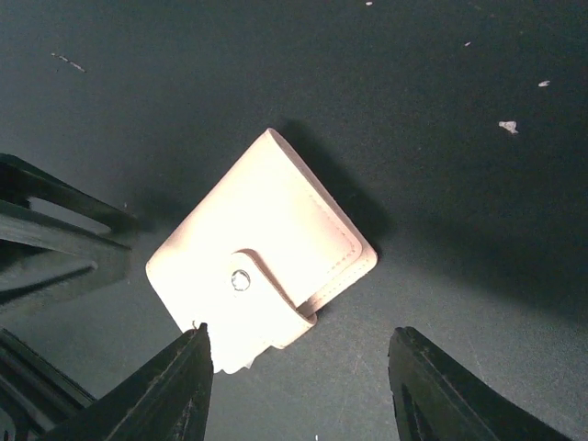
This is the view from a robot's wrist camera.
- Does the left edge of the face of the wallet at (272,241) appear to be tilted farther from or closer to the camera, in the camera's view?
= farther from the camera
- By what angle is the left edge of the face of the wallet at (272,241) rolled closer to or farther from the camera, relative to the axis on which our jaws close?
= farther from the camera by 20°
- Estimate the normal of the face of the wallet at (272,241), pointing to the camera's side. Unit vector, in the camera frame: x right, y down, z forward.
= [-0.35, 0.06, -0.94]
